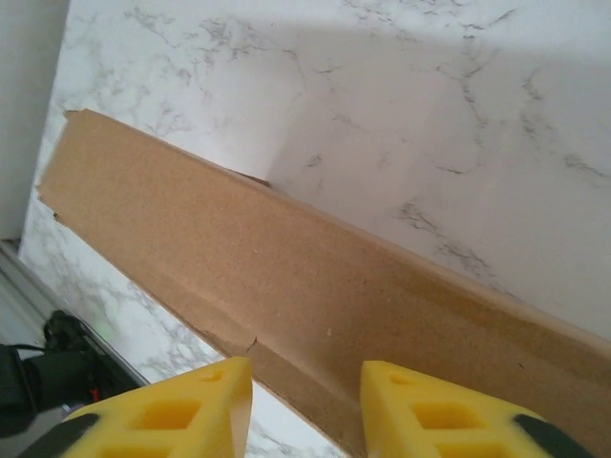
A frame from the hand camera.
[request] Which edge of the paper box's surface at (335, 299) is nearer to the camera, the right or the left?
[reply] Right
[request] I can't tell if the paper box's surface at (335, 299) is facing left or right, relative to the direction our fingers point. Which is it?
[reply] Left
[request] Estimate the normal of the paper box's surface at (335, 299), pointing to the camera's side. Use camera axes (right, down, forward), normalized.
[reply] [-0.45, -0.17, -0.87]
